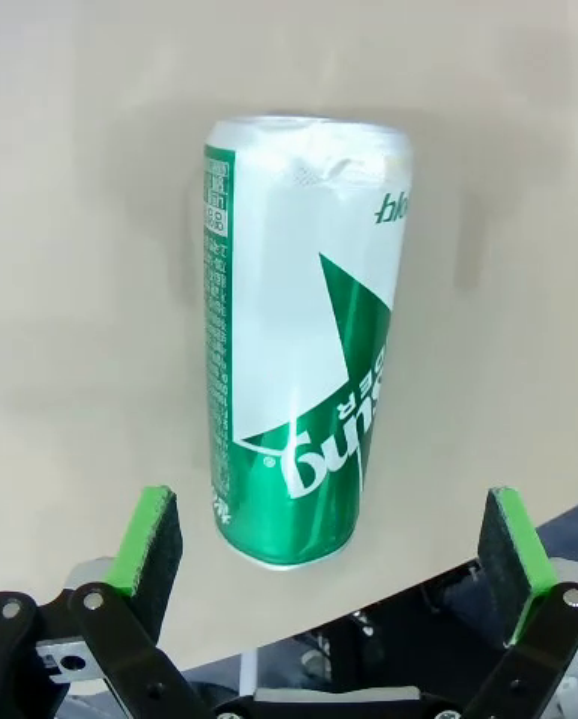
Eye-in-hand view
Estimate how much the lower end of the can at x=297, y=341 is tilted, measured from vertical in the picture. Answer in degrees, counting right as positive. -3
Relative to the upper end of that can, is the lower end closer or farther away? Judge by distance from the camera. Farther away
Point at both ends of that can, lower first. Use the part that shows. x=288, y=566 and x=311, y=117
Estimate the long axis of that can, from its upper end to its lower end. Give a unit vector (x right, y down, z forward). (-0.03, 0.88, 0.48)
